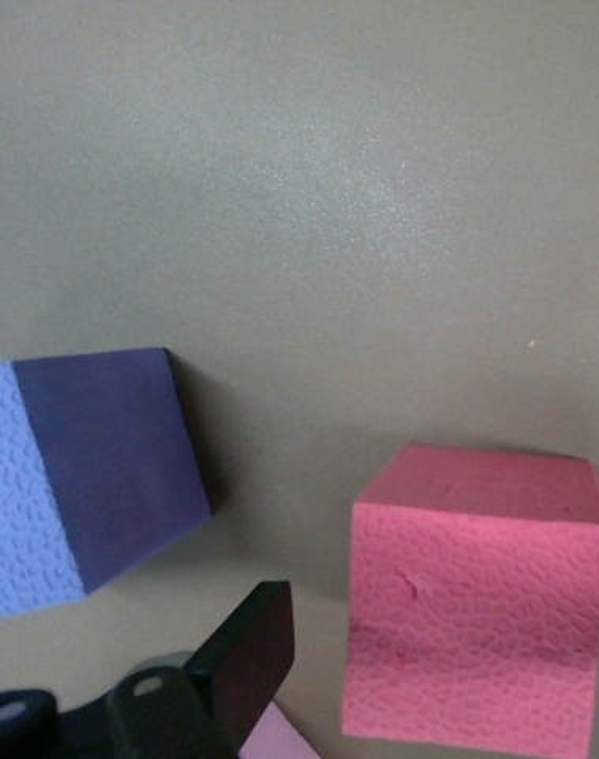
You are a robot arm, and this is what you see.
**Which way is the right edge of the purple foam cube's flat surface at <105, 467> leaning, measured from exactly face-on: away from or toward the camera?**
Away

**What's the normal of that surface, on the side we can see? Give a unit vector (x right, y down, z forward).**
x=0.88, y=-0.23, z=-0.41

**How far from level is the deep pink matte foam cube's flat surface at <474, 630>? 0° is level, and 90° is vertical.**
1 deg

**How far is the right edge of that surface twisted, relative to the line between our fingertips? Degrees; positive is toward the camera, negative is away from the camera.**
3

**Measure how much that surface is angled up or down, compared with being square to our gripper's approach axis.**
1 deg down

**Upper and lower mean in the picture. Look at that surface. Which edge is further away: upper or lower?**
Lower

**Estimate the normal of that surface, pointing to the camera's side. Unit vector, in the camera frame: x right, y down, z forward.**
x=-0.37, y=0.09, z=-0.92

